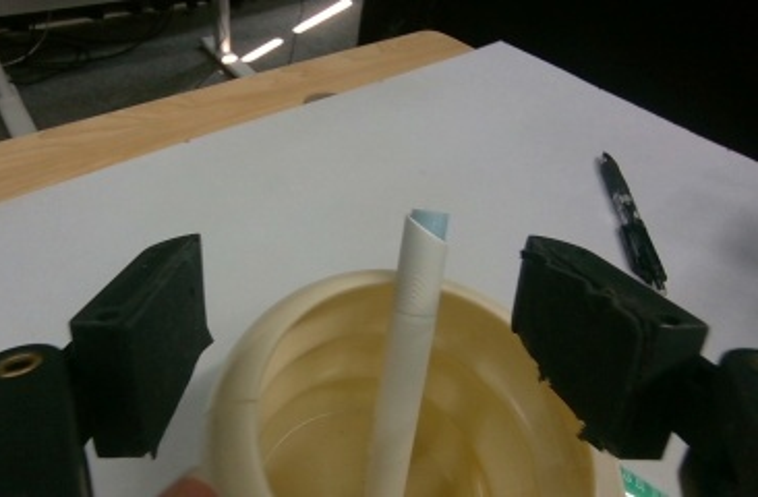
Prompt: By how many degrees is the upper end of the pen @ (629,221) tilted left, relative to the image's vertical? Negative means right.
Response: 21

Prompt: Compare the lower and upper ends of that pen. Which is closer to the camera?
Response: Lower

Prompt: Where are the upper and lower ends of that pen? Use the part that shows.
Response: (603,153) and (656,292)

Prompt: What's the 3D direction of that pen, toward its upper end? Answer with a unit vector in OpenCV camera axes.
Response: (0.12, -0.71, 0.70)

